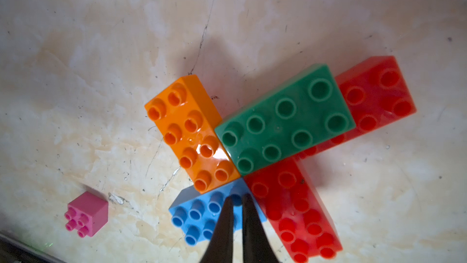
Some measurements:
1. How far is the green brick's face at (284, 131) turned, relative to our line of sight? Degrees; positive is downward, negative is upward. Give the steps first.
Normal (right, down, forward): [-0.23, 0.33, -0.92]
Result: 19
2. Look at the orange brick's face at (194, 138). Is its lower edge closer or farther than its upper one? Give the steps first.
Normal (right, down, forward): [-0.20, 0.35, -0.92]
Result: Farther
